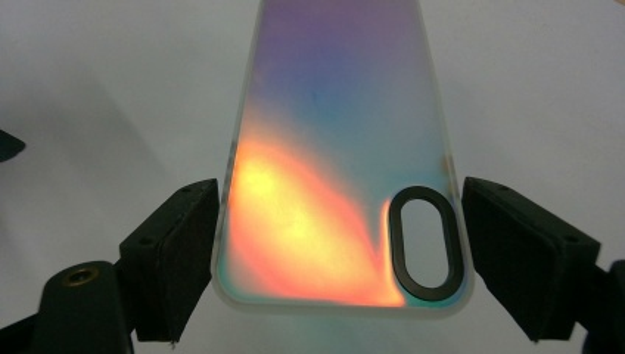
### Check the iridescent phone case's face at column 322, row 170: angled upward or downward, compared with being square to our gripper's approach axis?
Up

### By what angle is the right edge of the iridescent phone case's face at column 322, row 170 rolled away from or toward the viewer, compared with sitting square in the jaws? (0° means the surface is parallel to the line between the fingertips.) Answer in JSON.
{"direction": "toward", "degrees": 1}

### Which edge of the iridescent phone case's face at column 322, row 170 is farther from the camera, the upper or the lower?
The upper edge

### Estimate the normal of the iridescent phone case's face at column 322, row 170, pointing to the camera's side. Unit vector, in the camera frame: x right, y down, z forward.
[0.00, -0.45, -0.89]

